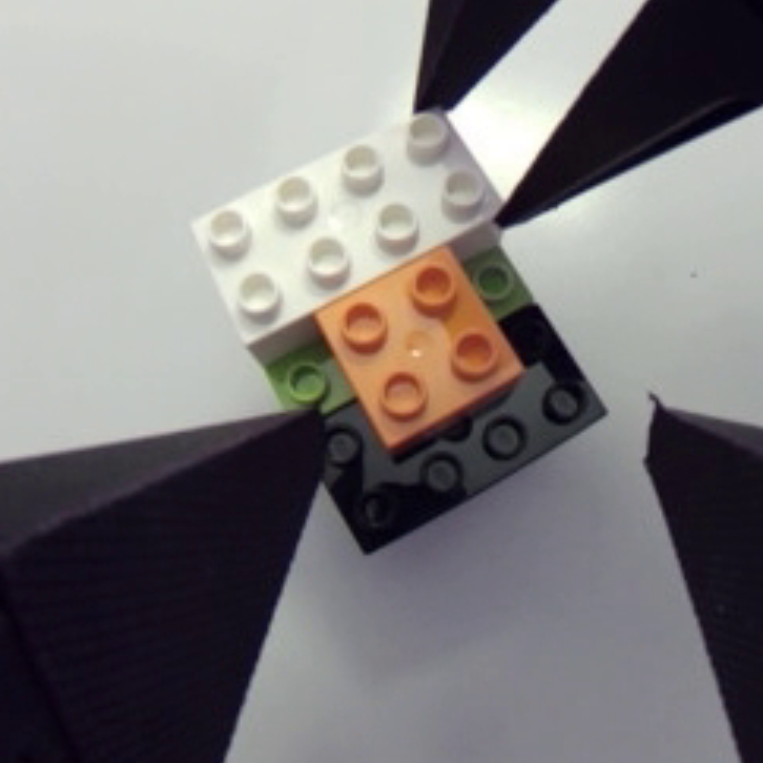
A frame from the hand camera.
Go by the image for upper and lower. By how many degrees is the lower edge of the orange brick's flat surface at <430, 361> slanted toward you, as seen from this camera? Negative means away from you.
13
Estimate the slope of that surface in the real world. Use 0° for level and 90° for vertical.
3°.
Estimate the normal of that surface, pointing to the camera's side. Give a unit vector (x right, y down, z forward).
(0.00, -0.20, -0.98)
